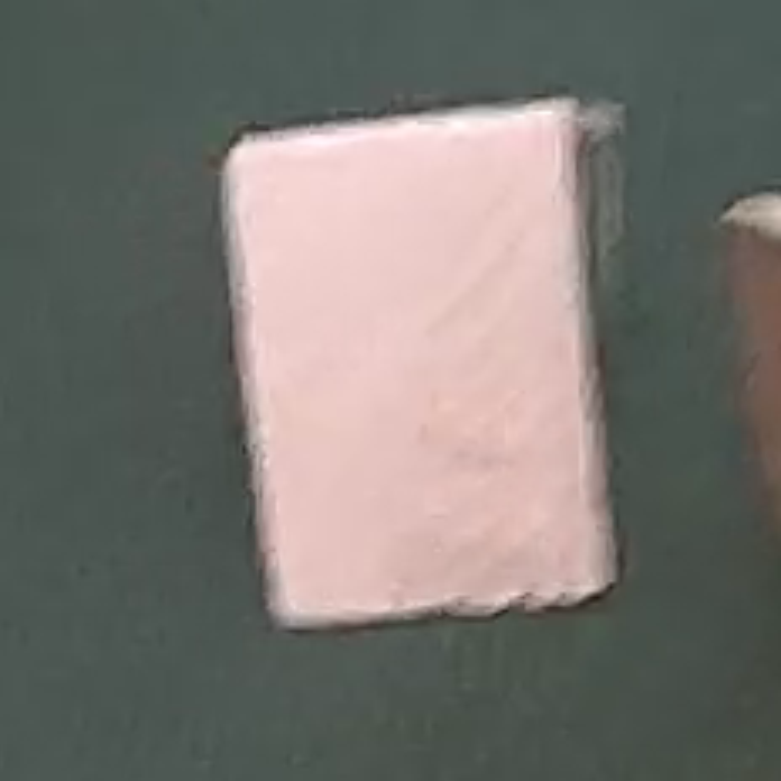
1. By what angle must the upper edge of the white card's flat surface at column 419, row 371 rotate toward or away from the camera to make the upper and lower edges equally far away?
Turn it 6° away from the camera.
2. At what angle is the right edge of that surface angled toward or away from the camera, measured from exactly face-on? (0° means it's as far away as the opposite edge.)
11° toward.
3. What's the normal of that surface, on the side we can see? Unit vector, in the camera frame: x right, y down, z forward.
(-0.21, 0.12, -0.97)
